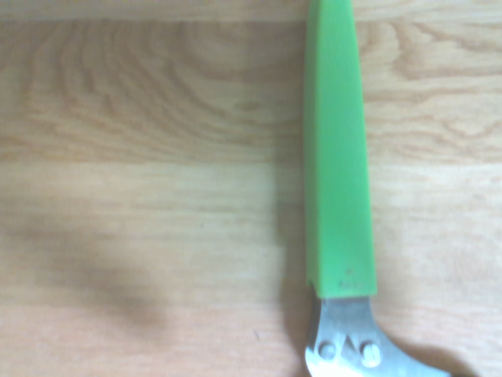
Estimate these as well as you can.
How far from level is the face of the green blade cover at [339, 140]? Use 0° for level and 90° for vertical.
2 deg.
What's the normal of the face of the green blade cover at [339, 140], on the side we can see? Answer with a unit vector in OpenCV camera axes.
[-0.02, -0.01, -1.00]
